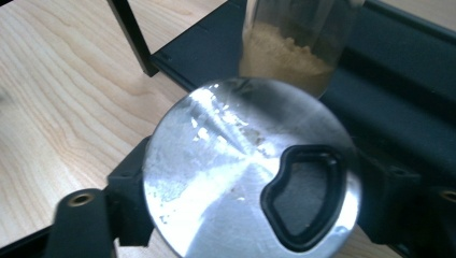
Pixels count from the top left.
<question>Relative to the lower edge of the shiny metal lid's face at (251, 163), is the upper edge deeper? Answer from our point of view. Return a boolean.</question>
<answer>True</answer>
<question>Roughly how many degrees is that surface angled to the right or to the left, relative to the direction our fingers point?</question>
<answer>To the right by 1°.</answer>
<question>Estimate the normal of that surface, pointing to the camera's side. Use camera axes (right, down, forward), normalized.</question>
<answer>x=0.02, y=-0.29, z=-0.96</answer>
